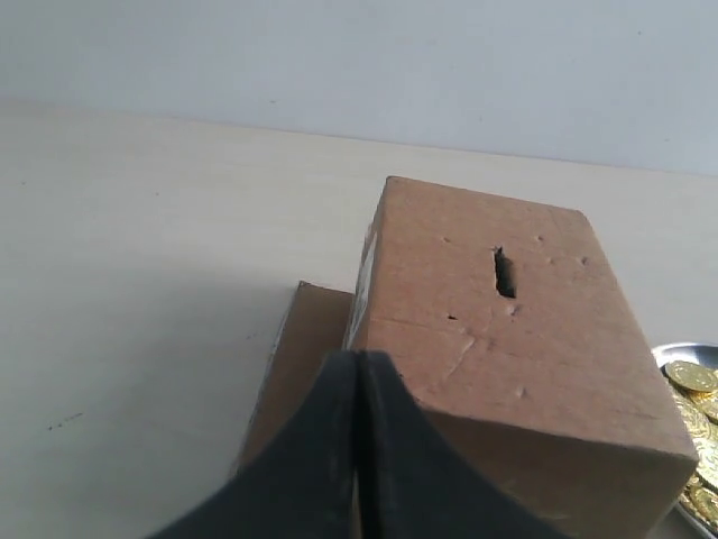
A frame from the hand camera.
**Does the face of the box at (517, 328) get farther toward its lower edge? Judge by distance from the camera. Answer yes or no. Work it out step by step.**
Normal (right, down, forward): x=0.15, y=-0.80, z=-0.59
Result: no

